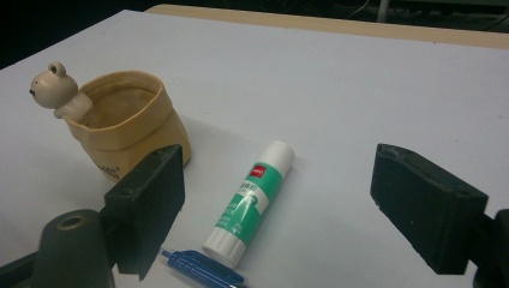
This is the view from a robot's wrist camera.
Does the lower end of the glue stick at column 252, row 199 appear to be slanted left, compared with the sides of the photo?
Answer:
yes
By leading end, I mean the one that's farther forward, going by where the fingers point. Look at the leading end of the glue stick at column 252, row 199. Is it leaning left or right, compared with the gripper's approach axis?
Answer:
right
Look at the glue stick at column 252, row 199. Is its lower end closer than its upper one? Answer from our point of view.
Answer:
yes
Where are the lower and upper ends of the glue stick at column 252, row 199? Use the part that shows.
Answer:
column 218, row 261 and column 284, row 143
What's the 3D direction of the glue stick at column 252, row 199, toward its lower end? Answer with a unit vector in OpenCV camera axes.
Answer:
[-0.45, 0.69, -0.56]
